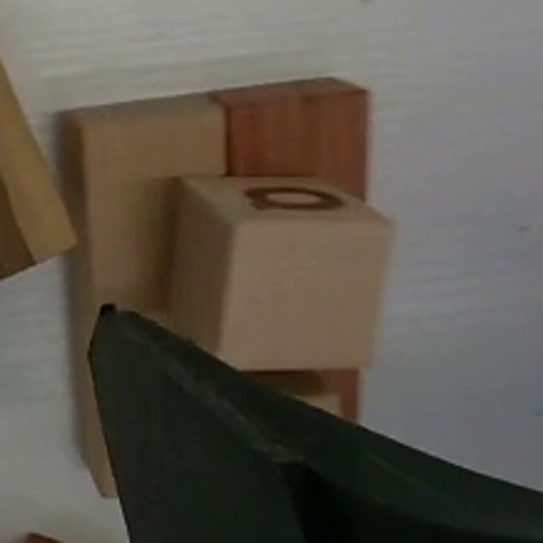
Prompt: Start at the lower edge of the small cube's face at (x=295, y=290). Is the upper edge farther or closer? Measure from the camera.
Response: closer

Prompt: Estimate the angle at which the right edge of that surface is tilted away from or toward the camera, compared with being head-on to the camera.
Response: 26 degrees away from the camera

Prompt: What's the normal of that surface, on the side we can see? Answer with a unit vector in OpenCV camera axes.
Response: (0.39, 0.35, -0.85)

